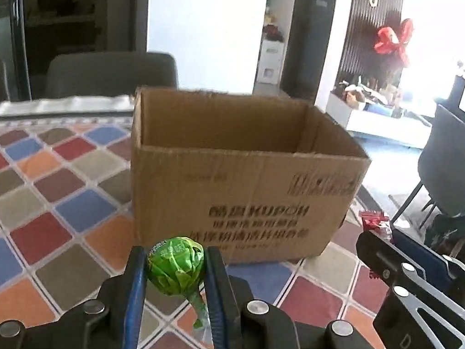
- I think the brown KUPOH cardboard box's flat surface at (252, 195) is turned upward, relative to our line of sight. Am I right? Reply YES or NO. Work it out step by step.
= Normal (right, down, forward): x=0.22, y=0.59, z=-0.78
Result: NO
